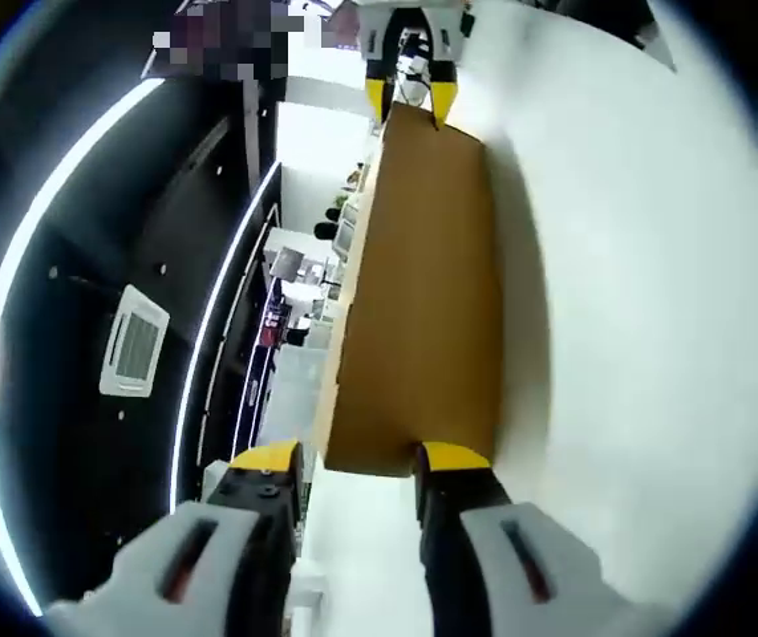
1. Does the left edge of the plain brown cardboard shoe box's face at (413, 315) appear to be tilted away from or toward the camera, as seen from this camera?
Toward
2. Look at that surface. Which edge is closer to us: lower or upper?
Lower
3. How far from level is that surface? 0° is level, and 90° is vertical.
86 deg
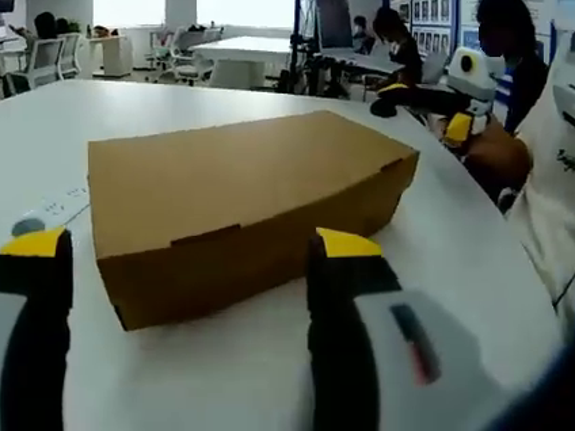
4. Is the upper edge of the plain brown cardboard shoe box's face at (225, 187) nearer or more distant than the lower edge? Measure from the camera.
More distant
